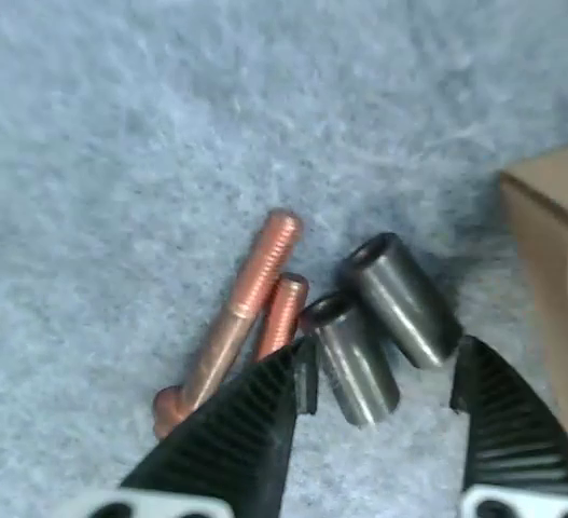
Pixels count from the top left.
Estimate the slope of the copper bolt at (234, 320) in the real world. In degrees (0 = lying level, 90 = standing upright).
2 degrees
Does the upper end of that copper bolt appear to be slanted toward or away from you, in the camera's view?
toward me
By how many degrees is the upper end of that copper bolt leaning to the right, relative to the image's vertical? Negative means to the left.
29
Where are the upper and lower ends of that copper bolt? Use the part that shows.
(293, 213) and (166, 441)
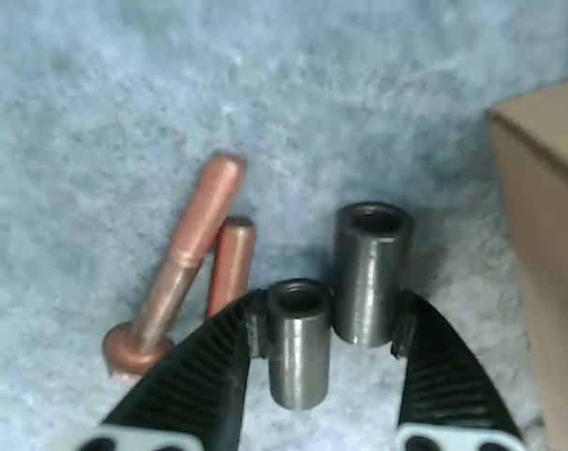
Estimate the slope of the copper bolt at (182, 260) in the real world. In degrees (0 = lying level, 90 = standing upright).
4 degrees
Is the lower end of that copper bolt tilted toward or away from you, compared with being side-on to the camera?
away from me
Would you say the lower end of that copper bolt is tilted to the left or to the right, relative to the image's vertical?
to the left
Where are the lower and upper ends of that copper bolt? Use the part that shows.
(123, 379) and (235, 154)
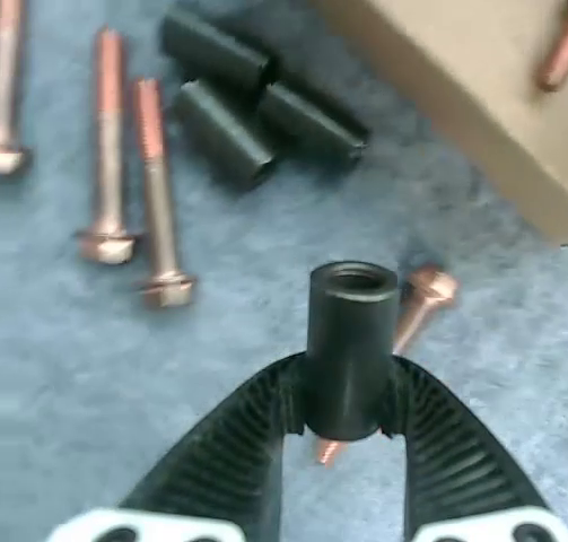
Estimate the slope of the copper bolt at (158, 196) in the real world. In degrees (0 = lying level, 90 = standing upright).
4 degrees
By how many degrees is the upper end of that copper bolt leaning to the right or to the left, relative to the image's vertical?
to the left by 7 degrees
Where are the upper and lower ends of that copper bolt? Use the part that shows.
(144, 79) and (171, 306)
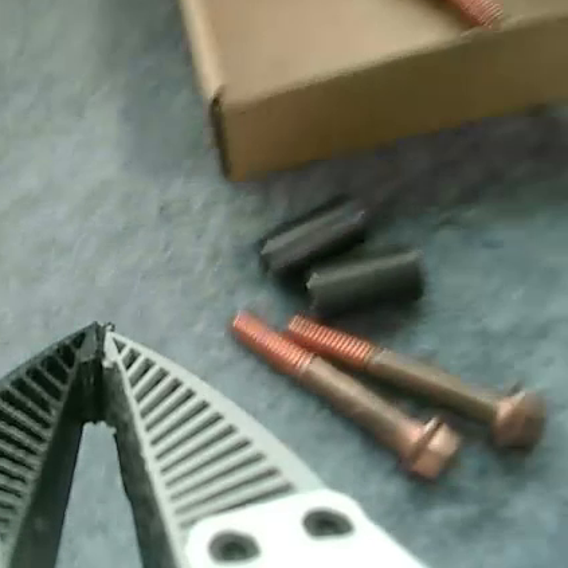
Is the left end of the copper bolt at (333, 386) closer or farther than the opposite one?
farther
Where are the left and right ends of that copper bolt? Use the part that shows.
(234, 318) and (447, 464)
